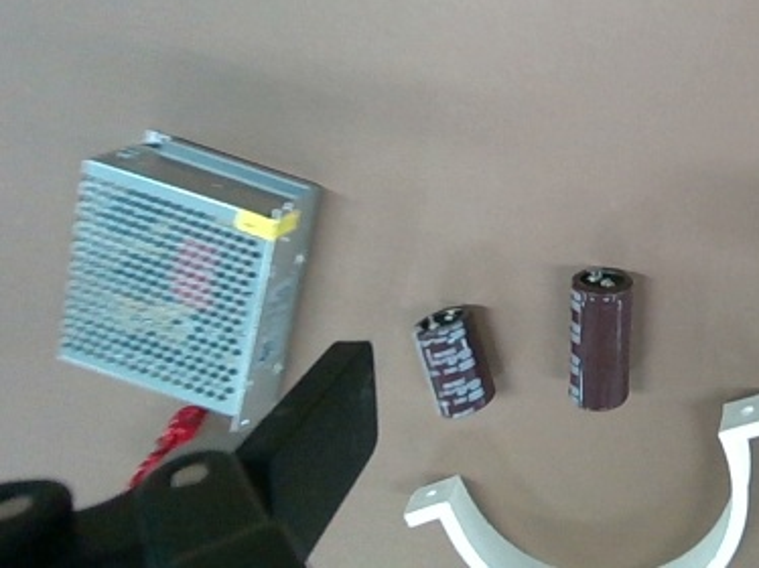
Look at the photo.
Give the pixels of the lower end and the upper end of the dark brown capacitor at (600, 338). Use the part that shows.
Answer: (598, 410) and (602, 268)
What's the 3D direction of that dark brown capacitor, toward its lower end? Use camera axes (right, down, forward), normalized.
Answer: [0.05, 0.93, 0.36]
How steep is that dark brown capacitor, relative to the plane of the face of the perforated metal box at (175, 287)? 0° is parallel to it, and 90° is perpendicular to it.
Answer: 2 degrees
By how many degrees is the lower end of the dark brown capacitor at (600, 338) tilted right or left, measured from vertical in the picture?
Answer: 1 degree left
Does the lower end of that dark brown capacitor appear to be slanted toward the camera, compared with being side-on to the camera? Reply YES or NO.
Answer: NO
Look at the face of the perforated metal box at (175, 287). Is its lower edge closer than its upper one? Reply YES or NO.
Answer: NO
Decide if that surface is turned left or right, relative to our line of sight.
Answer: left
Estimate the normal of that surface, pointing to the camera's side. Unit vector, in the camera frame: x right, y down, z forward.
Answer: [-0.42, 0.39, -0.82]
